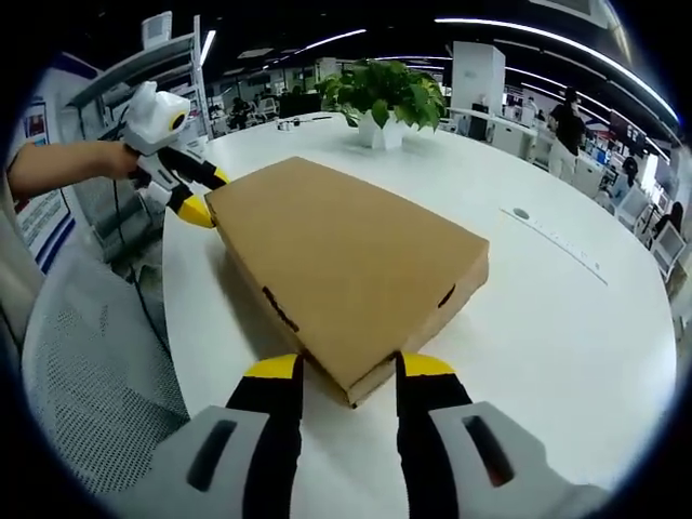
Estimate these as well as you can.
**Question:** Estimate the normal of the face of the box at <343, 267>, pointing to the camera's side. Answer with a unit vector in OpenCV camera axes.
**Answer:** (-0.07, -0.72, -0.69)

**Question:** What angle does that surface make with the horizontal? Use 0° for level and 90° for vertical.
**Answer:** 2°.

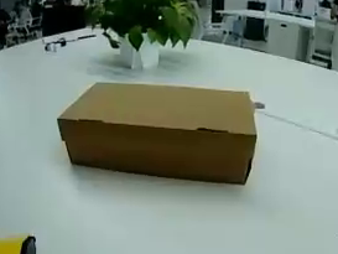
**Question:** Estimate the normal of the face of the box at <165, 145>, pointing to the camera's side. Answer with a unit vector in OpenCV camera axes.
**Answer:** (-0.19, 0.52, -0.83)

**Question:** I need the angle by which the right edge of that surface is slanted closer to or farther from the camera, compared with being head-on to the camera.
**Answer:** 14° closer.

